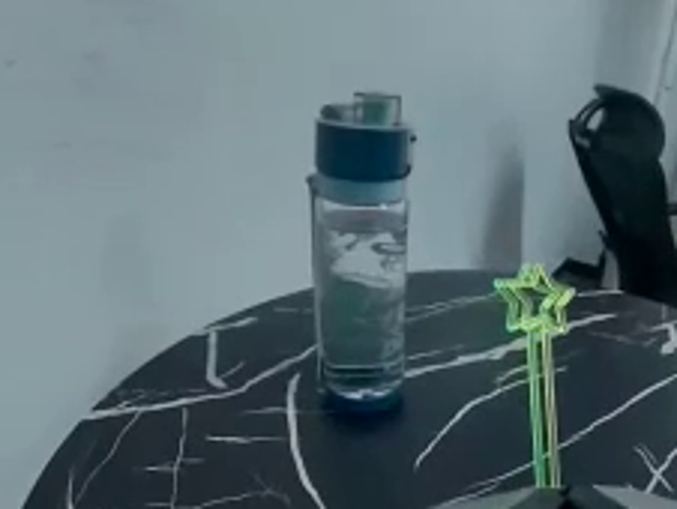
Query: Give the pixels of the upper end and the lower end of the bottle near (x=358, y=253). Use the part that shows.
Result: (x=362, y=94) and (x=365, y=412)
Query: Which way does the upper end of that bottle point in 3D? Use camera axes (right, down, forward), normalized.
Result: [-0.03, -0.92, -0.39]
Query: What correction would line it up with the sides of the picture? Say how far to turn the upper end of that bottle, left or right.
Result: turn it right by 1 degree
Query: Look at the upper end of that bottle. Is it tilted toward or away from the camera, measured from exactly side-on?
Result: toward
